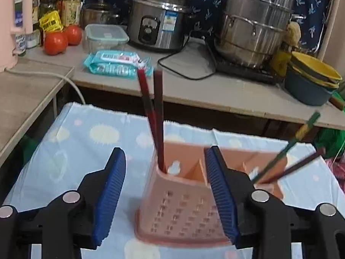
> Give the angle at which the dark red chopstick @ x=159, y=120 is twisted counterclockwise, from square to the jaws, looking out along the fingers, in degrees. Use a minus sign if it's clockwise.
2
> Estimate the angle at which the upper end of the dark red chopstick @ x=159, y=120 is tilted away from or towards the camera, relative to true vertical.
2° towards
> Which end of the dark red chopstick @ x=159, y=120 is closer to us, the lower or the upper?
Upper
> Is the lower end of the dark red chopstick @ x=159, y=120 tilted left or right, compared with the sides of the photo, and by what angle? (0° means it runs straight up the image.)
2° right
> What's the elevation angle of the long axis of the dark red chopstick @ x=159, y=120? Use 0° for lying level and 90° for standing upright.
76°
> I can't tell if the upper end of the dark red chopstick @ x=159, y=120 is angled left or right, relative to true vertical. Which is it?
Left
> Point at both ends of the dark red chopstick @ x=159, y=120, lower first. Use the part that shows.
x=161, y=171 and x=157, y=68
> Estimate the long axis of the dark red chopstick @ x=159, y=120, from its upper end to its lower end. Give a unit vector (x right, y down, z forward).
x=0.00, y=0.78, z=0.63
